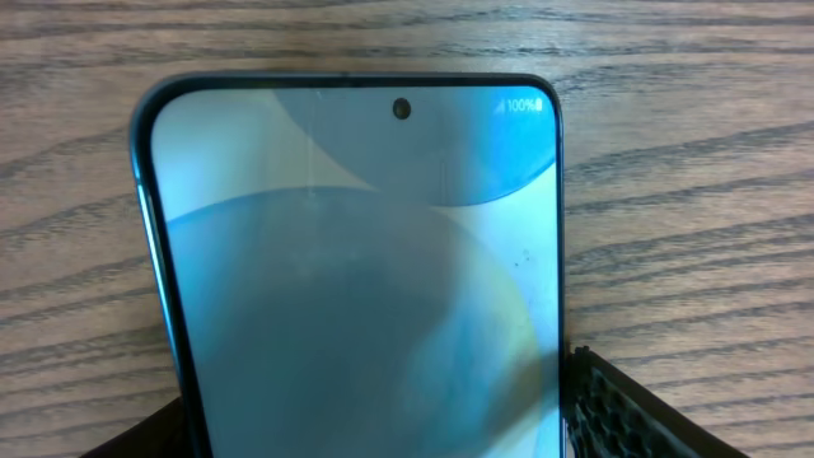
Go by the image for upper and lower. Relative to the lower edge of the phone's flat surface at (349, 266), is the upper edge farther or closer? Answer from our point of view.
closer

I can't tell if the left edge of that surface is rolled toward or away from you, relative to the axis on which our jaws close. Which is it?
toward me

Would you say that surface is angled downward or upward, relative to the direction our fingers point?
upward

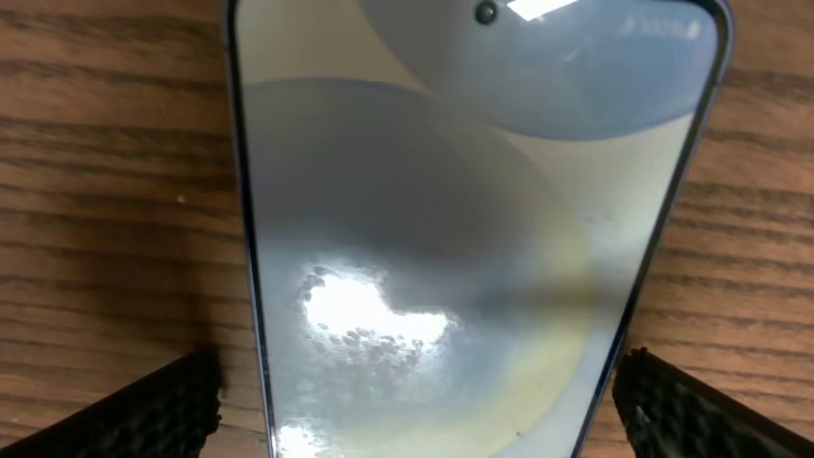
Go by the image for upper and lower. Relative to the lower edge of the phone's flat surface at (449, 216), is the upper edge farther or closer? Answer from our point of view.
closer

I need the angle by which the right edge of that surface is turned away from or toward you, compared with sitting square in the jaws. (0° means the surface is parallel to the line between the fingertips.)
away from me by 2°

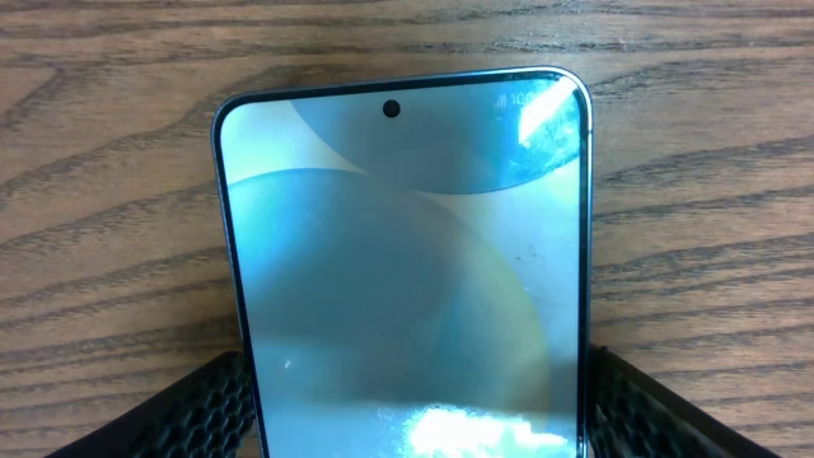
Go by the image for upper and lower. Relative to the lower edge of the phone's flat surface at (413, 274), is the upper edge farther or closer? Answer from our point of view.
closer

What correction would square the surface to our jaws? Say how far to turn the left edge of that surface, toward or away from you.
turn it toward me by 3°

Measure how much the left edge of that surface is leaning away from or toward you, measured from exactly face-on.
away from me by 2°

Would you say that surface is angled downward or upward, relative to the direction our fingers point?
upward

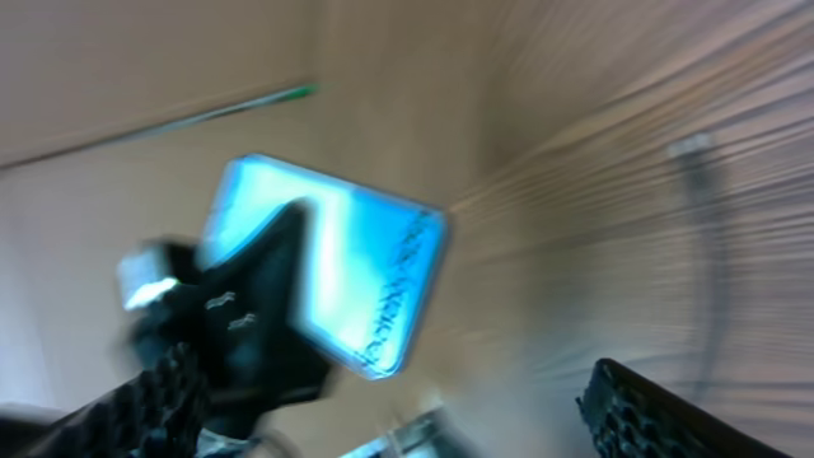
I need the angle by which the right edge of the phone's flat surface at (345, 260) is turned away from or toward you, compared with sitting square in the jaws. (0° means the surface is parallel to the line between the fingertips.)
toward me by 30°

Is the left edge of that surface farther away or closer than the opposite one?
farther away

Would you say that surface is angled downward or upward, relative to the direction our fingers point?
upward

